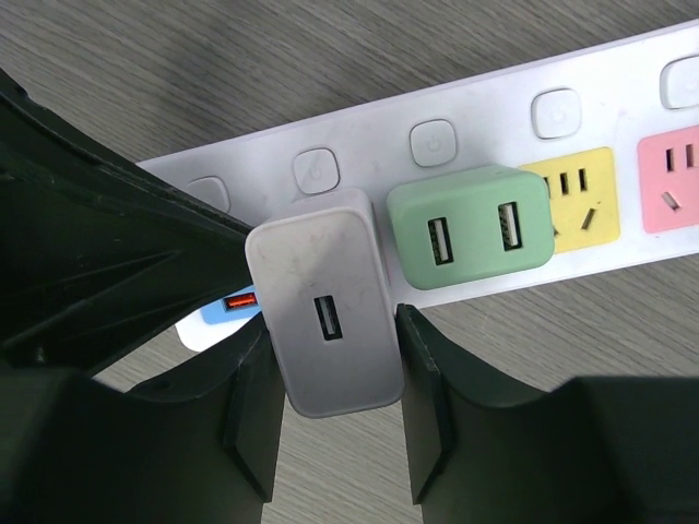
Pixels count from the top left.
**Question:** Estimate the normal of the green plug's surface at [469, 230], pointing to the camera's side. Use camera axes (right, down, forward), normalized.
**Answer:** x=-0.12, y=0.27, z=-0.96

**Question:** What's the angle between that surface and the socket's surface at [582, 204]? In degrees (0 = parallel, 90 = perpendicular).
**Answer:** 2 degrees

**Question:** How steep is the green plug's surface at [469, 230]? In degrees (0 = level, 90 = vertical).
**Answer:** 3 degrees

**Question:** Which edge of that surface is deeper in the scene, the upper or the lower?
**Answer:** lower

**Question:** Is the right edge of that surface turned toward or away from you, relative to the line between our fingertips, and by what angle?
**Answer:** toward by 7 degrees

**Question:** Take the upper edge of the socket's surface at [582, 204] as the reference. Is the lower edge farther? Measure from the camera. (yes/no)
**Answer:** yes

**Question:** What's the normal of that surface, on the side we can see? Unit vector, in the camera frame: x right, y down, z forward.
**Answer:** x=-0.08, y=0.26, z=-0.96

